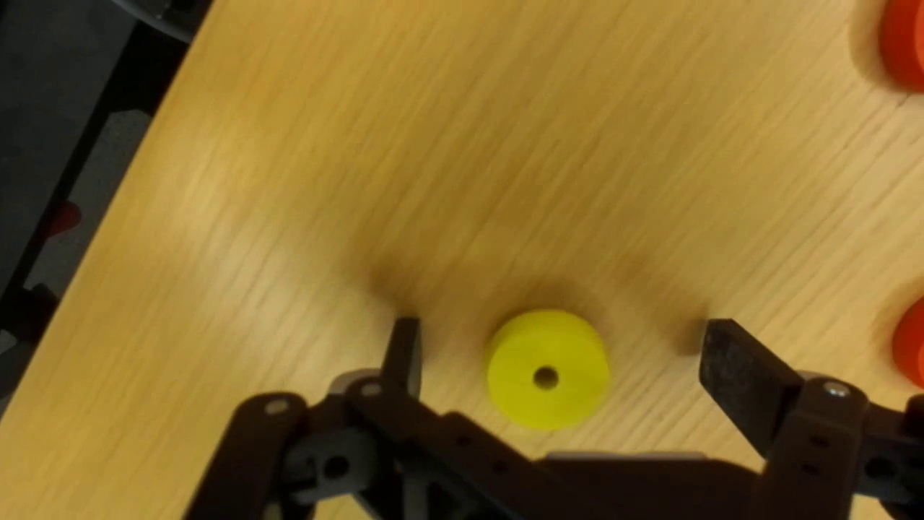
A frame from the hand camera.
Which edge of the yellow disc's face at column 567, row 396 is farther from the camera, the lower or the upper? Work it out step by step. Normal (right, down, forward): x=0.00, y=0.30, z=-0.95
Result: lower
